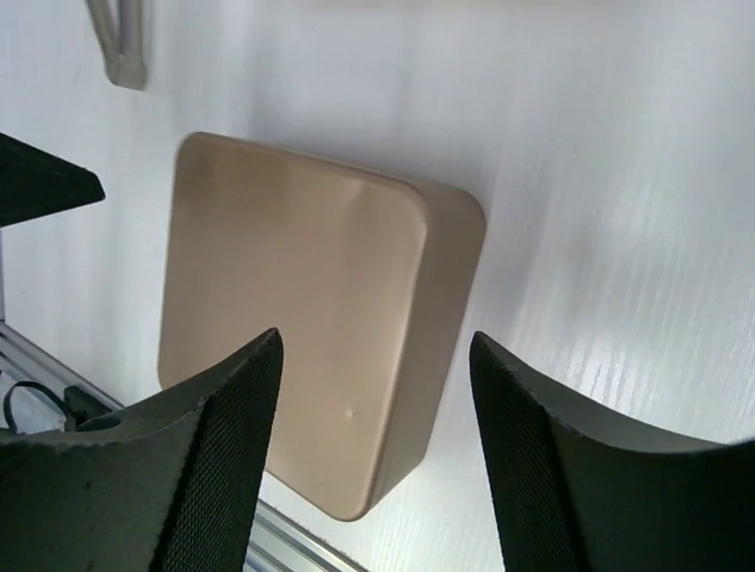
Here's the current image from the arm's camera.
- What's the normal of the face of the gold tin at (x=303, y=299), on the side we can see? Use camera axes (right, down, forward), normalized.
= (-0.53, 0.14, -0.84)
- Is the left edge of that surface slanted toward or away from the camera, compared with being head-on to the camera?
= Away
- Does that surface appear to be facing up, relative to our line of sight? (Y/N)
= N
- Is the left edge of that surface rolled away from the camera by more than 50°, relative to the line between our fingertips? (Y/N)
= N
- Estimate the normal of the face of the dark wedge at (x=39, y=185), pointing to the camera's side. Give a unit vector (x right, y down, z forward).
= (0.61, 0.18, -0.77)
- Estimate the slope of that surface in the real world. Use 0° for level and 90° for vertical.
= 70°
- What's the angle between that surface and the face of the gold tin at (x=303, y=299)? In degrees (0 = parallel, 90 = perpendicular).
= 69°
